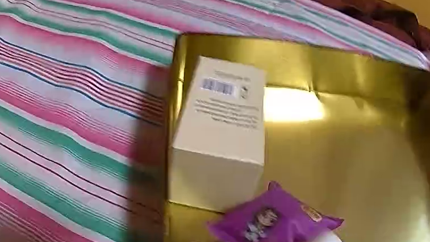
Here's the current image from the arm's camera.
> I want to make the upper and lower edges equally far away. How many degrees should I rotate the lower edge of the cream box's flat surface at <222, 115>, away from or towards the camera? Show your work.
Normal (right, down, forward): [0.15, -0.73, -0.67]
Result: Turn it away from the camera by 48 degrees
